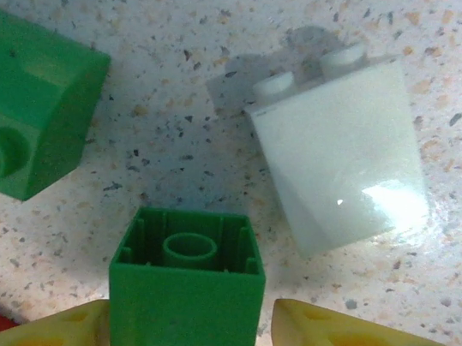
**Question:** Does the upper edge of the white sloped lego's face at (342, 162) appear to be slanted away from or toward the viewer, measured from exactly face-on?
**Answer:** Toward

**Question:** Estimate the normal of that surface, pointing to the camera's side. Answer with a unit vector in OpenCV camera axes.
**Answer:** x=0.05, y=0.27, z=-0.96

